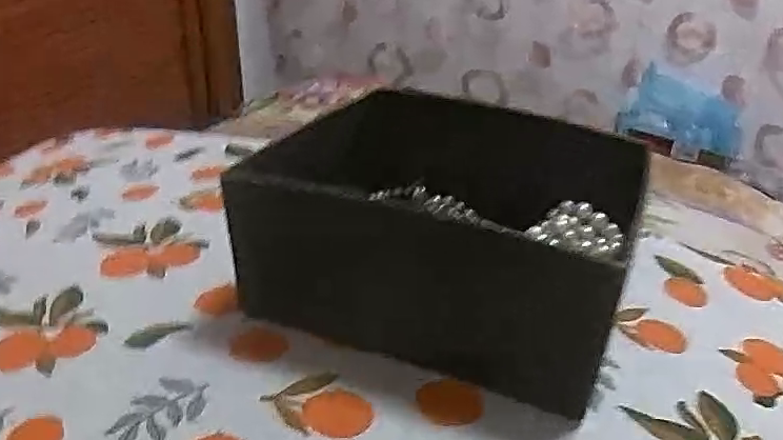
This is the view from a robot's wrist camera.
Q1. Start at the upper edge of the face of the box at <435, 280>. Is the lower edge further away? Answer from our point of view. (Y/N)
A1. Y

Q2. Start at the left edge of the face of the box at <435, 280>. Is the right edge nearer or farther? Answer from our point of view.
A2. Nearer.

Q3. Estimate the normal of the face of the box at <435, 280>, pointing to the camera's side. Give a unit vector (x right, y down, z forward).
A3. x=-0.40, y=0.41, z=-0.82

